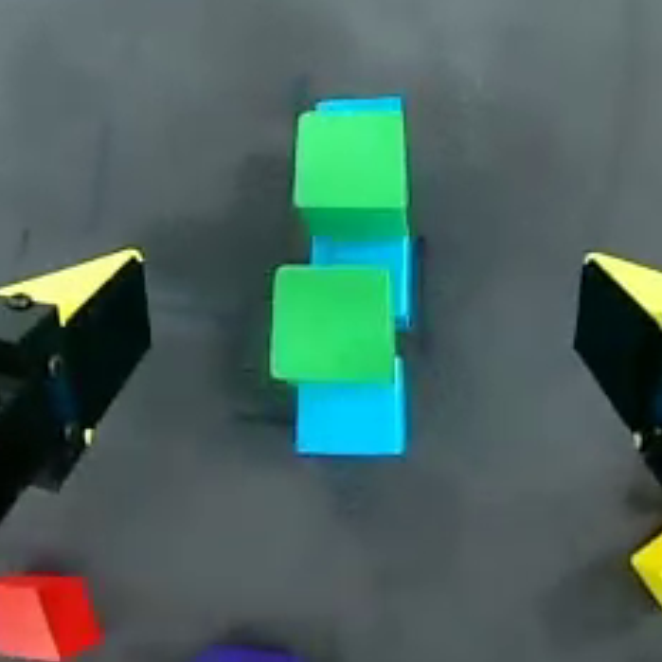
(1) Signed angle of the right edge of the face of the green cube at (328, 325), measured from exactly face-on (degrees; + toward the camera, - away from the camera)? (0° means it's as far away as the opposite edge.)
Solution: 8
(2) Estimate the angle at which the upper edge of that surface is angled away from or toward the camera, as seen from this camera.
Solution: 12° away.
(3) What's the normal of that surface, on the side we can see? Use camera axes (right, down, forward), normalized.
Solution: (-0.12, -0.20, -0.97)
